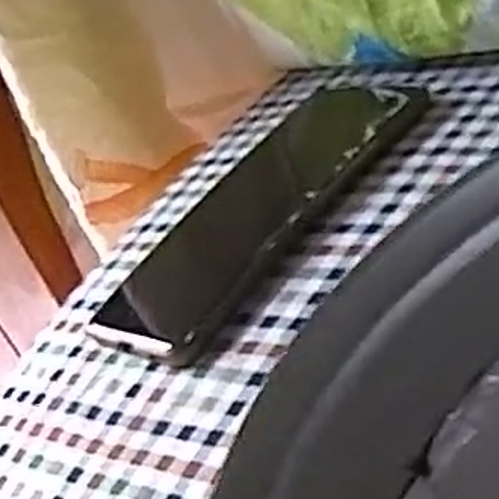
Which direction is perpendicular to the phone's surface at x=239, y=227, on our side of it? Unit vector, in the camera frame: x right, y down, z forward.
x=-0.46, y=-0.76, z=-0.45
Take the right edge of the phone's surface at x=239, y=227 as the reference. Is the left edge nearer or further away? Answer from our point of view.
Further away.
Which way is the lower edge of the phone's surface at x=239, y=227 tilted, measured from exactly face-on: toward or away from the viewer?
Toward the viewer.
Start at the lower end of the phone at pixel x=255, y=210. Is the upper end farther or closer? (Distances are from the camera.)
Farther.
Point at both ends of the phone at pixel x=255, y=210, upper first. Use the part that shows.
x=407, y=67 and x=117, y=365
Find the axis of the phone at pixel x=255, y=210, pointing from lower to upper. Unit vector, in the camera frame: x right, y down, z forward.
x=0.65, y=-0.64, z=0.41
